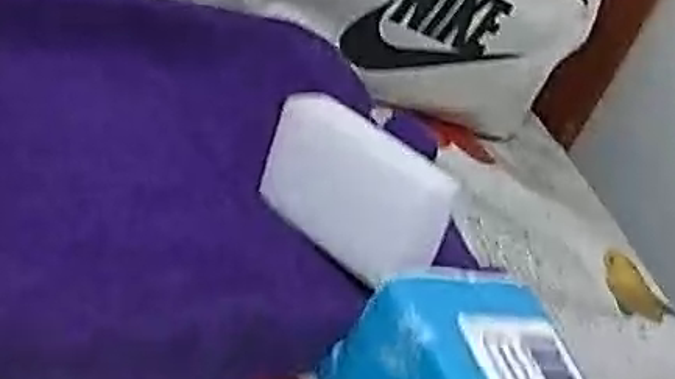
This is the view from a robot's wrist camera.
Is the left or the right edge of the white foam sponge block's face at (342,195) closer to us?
The right edge.
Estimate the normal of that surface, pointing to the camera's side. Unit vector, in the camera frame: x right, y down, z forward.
x=-0.48, y=0.09, z=-0.87
